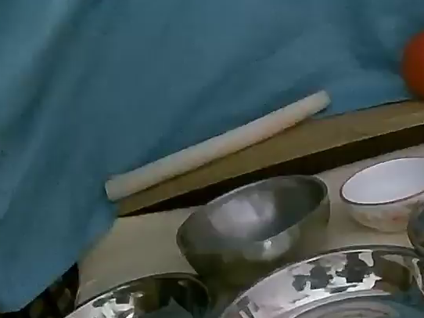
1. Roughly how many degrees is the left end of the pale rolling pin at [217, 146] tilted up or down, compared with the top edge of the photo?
down by 23 degrees
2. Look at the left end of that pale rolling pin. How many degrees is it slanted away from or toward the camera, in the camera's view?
toward by 5 degrees
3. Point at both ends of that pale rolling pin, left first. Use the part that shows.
[107, 196] and [331, 102]
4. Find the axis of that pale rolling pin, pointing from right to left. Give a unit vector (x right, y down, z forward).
(-0.93, 0.37, -0.06)
